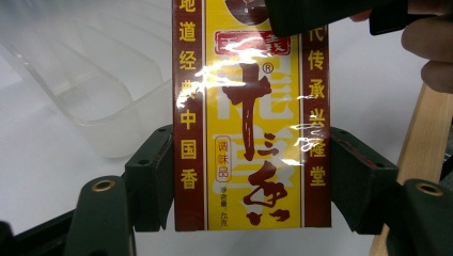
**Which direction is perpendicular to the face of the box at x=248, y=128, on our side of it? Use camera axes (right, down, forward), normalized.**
[0.02, 0.03, -1.00]

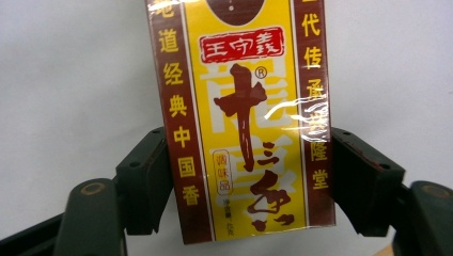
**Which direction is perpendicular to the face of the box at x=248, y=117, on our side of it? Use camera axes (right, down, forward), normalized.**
[0.02, 0.16, -0.99]

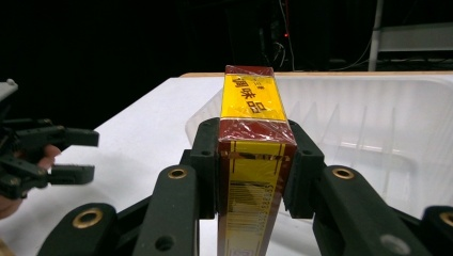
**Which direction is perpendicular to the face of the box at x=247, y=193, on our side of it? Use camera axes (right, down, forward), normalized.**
[-0.01, 0.55, -0.84]

